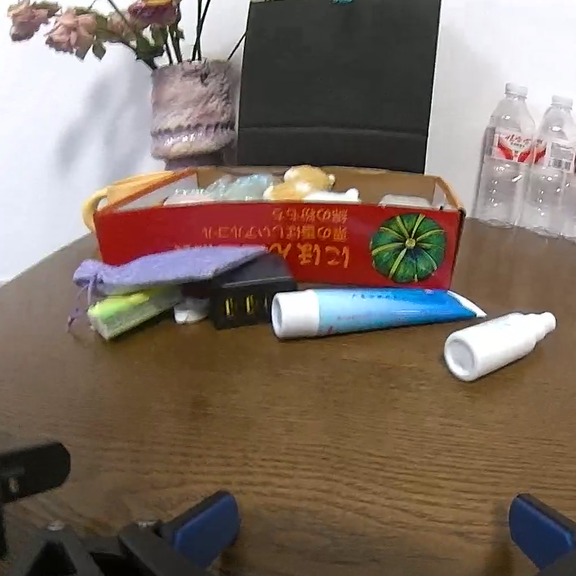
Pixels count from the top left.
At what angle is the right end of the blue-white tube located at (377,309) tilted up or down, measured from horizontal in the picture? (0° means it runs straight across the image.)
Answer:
Up by 3 deg.
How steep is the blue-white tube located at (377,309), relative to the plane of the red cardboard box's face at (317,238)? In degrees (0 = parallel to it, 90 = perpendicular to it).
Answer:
25 deg.
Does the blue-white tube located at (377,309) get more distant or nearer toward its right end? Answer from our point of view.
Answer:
More distant.
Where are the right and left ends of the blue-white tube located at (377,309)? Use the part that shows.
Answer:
(484,306) and (271,316)
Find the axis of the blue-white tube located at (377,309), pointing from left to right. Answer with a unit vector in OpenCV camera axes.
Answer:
x=0.97, y=-0.05, z=0.22
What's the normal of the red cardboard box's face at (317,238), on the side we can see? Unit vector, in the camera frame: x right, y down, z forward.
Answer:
x=-0.22, y=0.44, z=-0.87
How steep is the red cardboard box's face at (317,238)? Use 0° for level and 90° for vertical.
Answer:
87 deg.
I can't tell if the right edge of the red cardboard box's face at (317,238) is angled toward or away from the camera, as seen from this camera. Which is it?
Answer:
Toward the camera.
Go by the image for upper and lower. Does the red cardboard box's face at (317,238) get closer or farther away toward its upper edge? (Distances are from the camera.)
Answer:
Closer.
